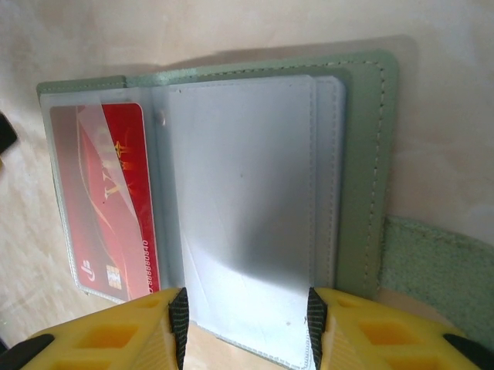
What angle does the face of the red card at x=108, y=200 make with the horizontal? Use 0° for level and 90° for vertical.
3°
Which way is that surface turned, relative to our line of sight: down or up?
down
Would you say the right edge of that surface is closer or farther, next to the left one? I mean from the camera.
closer
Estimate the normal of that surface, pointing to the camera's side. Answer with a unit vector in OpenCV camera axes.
(-0.51, 0.22, -0.83)
